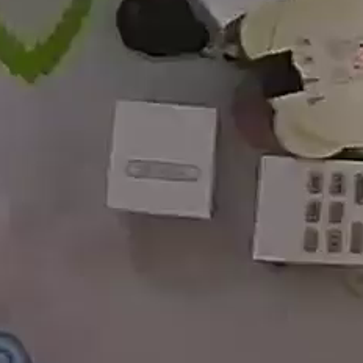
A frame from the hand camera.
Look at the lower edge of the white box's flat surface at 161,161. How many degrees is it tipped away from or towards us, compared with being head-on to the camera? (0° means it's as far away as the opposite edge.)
towards by 6°

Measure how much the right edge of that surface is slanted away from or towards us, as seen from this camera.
towards by 5°

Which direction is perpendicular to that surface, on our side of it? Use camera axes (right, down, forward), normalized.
x=-0.06, y=-0.08, z=-0.99

